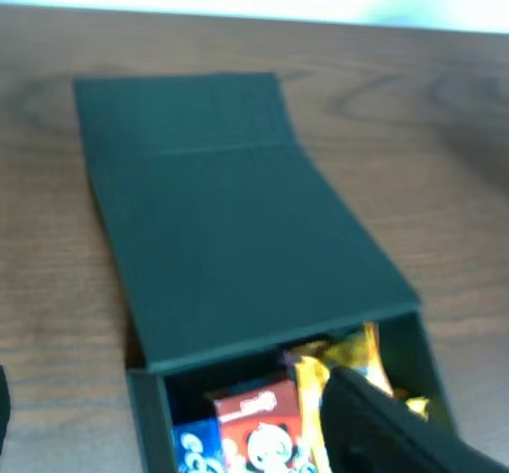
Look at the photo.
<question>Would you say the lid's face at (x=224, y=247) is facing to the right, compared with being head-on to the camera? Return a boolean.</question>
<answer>true</answer>
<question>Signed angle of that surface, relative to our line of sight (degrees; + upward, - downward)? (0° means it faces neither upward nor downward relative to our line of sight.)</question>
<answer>42</answer>
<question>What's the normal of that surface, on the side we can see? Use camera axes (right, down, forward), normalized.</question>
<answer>[0.30, -0.67, -0.68]</answer>
